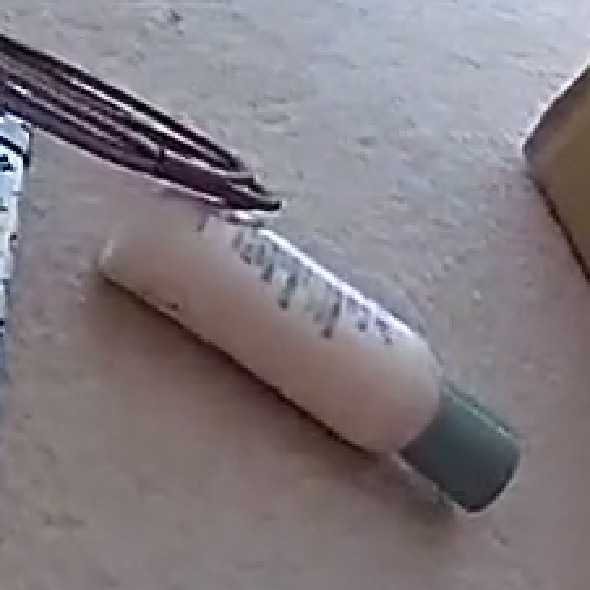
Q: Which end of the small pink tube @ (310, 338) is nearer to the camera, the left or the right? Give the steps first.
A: Ends: right (507, 485); left (106, 201)
Axis, left to right (right, down, forward): [0.79, 0.52, 0.33]
Result: The left end
